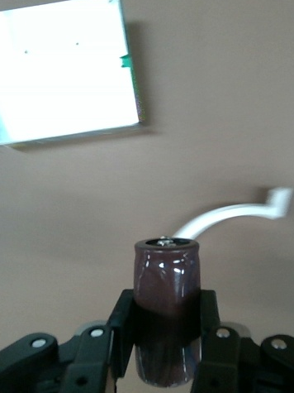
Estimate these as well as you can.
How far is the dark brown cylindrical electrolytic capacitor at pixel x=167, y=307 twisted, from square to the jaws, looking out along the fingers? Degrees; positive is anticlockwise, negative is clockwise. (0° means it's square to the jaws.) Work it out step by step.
Ends: upper x=167, y=237; lower x=167, y=386
Axis, lower to upper (right, down, forward): x=0.00, y=-1.00, z=0.00
Fingers: x=0.13, y=-0.08, z=0.99
Result: -1
